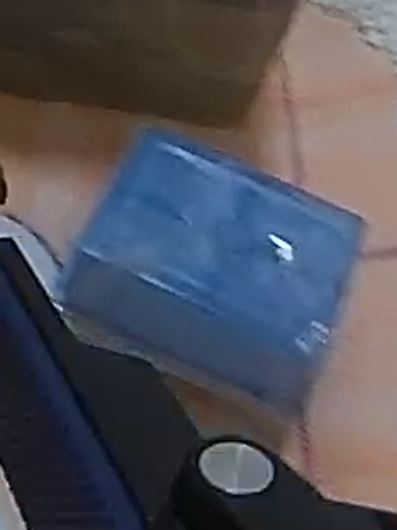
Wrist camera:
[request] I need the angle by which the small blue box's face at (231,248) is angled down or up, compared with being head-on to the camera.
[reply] 35° up
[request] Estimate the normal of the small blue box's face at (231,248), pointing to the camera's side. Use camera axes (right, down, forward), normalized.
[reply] x=0.26, y=-0.53, z=-0.81
